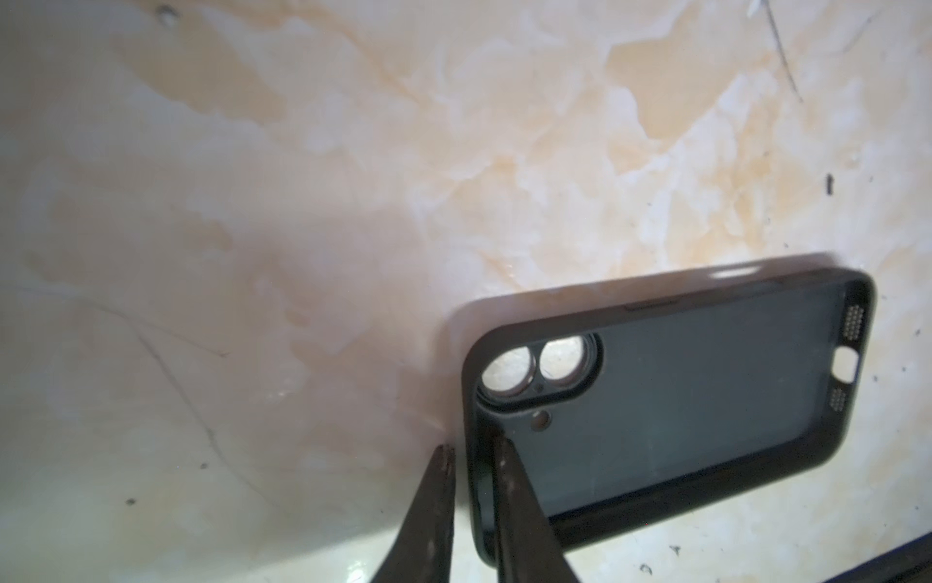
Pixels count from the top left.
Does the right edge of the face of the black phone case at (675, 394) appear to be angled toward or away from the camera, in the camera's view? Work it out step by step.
Normal (right, down, forward): (0.21, 0.27, -0.94)
Result: Away from the camera
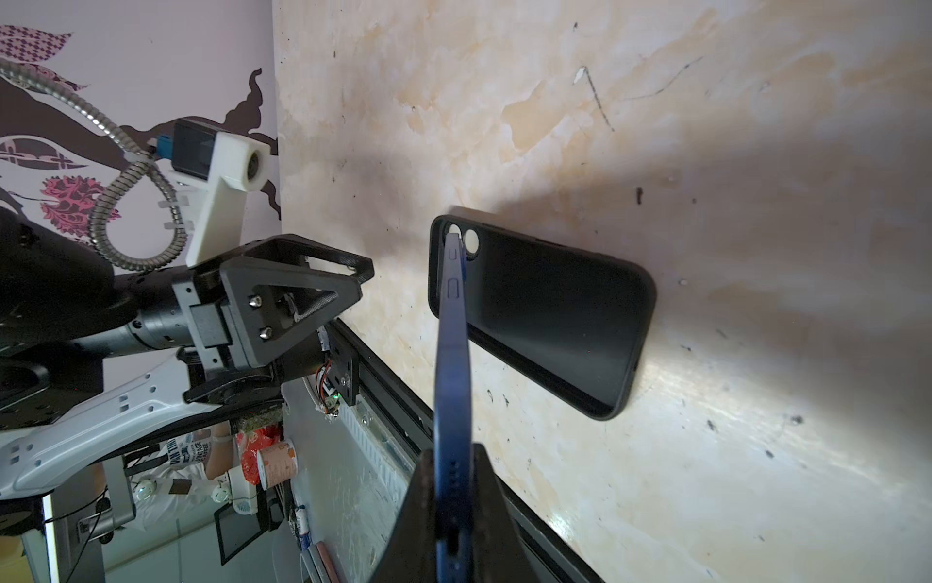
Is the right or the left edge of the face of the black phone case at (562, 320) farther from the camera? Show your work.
Normal (right, down, forward): (-0.75, 0.16, -0.65)
Result: The left edge
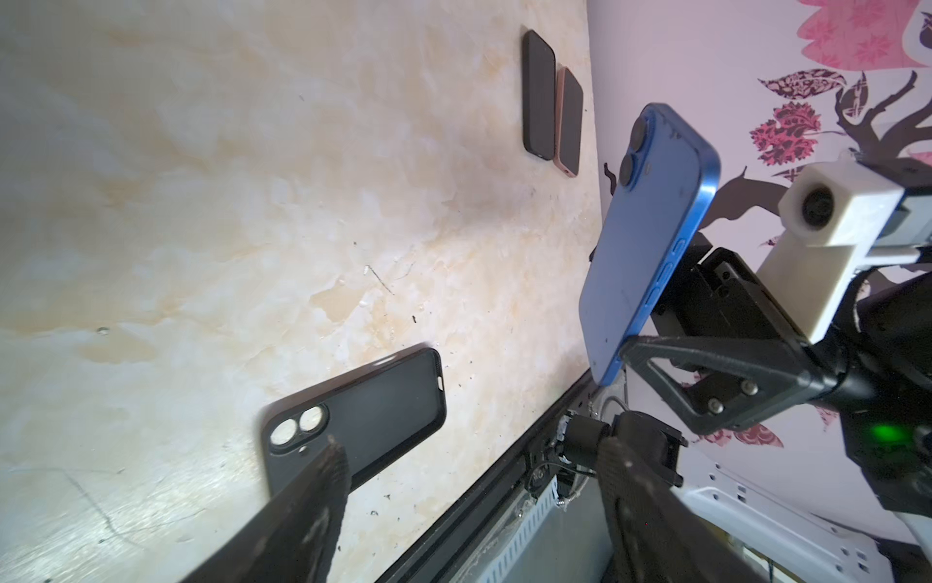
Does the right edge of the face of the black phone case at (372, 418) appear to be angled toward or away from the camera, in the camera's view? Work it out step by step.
Normal (right, down, forward): (0.74, 0.05, -0.67)
Result: Away from the camera
